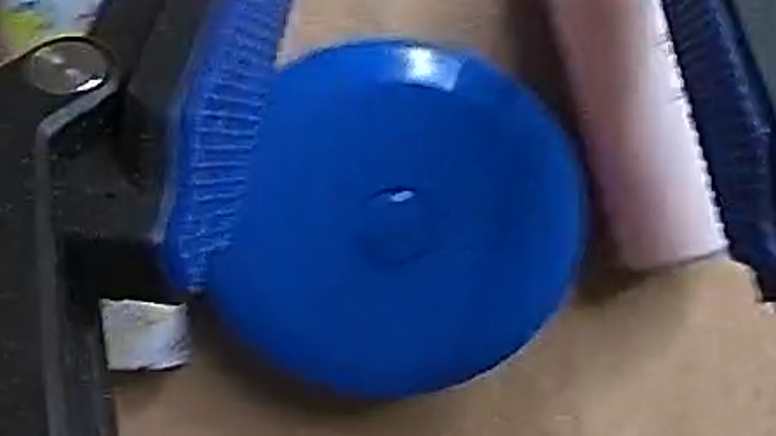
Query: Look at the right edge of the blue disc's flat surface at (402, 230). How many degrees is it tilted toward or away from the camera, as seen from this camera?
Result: 9° away
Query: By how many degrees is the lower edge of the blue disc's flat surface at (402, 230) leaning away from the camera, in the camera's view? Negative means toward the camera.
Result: 12
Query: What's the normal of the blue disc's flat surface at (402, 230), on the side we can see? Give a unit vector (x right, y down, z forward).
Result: [0.15, 0.19, -0.97]
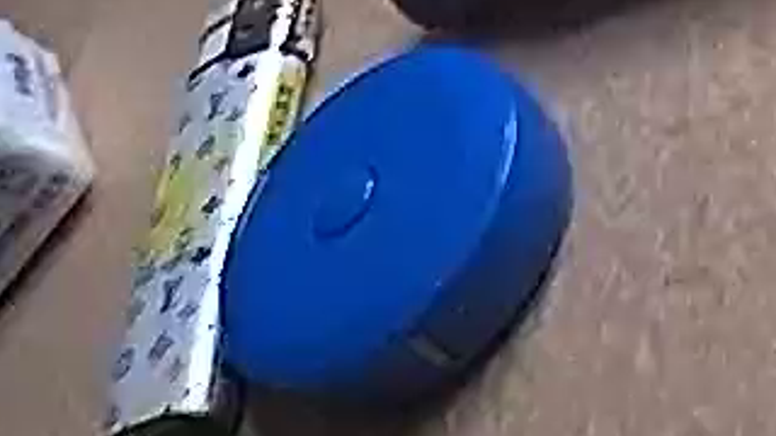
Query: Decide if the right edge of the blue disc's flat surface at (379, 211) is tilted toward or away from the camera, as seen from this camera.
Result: Toward
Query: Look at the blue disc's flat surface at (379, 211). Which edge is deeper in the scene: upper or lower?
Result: Upper
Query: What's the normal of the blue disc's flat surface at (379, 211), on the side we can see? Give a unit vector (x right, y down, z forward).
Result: [-0.66, -0.47, -0.59]
